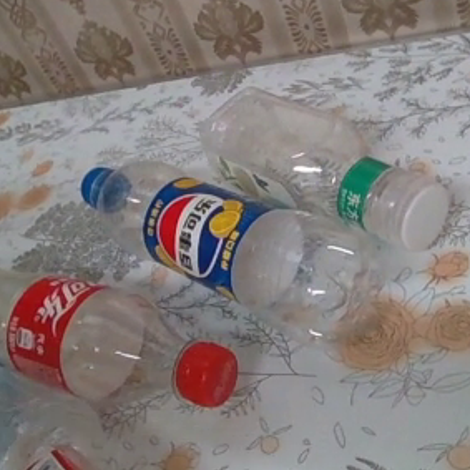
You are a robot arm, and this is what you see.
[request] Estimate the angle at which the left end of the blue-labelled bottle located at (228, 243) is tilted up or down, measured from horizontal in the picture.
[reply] 25 degrees up
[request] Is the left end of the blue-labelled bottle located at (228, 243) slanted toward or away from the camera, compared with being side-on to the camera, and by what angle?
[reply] 44 degrees away from the camera
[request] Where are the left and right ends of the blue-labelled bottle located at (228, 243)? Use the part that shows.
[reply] (84, 177) and (371, 308)
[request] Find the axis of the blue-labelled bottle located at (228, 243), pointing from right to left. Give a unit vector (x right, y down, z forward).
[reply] [-0.69, -0.31, 0.66]
